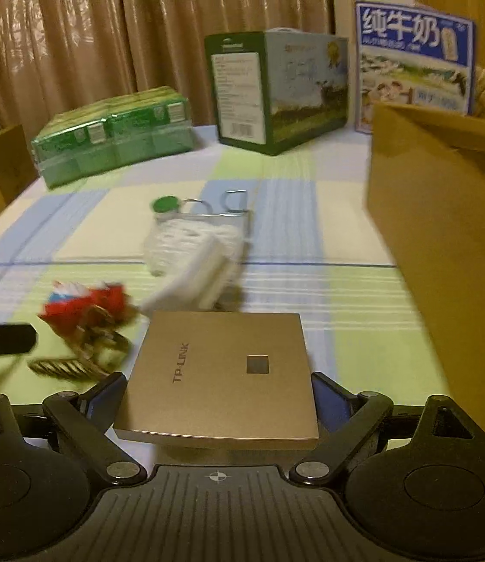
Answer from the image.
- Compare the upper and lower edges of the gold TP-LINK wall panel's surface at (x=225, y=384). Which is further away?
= Upper
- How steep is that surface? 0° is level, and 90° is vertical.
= 8°
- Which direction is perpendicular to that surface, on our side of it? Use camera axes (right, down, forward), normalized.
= (0.03, -0.81, -0.59)
